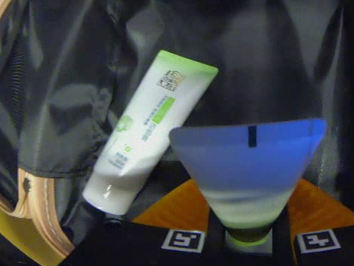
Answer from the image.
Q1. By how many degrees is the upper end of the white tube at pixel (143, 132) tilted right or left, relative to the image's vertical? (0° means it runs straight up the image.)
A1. 29 degrees right

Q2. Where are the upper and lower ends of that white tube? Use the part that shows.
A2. (191, 54) and (103, 211)

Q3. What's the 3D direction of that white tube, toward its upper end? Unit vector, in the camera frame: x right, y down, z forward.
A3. (0.44, -0.90, 0.04)

